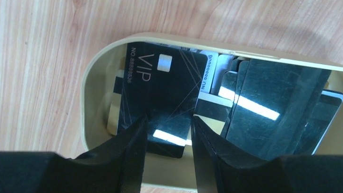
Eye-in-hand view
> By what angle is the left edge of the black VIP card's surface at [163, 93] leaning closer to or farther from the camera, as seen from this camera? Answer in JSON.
{"direction": "farther", "degrees": 3}
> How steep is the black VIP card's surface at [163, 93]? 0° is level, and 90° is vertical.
1 deg
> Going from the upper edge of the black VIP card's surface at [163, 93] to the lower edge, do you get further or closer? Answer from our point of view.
further
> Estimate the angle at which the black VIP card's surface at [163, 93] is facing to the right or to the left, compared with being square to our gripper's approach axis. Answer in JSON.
{"direction": "none", "degrees": 0}
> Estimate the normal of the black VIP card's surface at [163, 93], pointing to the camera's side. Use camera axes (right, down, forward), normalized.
x=-0.01, y=0.40, z=-0.92
